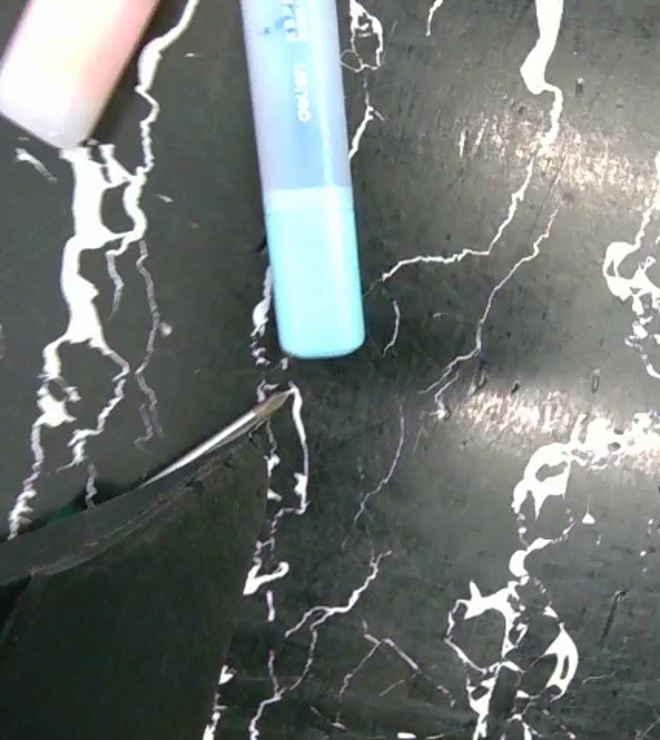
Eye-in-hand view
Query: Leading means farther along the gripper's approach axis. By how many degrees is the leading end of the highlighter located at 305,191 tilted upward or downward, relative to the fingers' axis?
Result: up by 54°
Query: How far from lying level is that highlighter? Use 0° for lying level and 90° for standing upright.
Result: 2°
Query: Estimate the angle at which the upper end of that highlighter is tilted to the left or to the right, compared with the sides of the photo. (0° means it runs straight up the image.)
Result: left by 6°
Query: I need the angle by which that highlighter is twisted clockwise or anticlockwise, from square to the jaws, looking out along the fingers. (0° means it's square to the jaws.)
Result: anticlockwise by 4°
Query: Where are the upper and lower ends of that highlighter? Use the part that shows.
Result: 285,0 and 324,358
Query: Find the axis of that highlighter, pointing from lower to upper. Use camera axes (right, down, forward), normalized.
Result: x=-0.11, y=-0.97, z=-0.22
